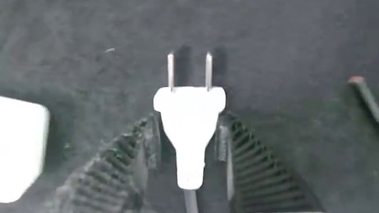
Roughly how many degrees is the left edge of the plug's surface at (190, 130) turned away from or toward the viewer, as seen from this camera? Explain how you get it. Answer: Normal (right, down, forward): (0.02, 0.26, -0.96)
Result: toward by 1°
